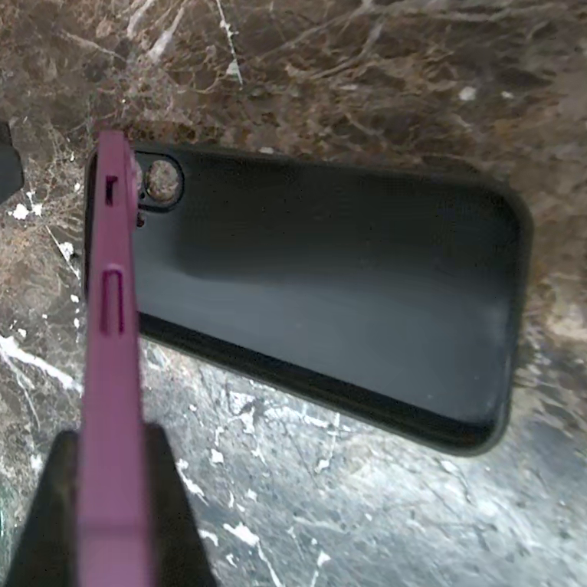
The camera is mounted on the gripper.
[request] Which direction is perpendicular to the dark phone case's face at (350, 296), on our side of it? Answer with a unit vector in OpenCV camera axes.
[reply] x=-0.32, y=0.21, z=-0.92
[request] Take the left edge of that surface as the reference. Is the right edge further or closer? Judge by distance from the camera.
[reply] Closer
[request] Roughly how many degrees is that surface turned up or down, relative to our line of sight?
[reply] Down by 13°
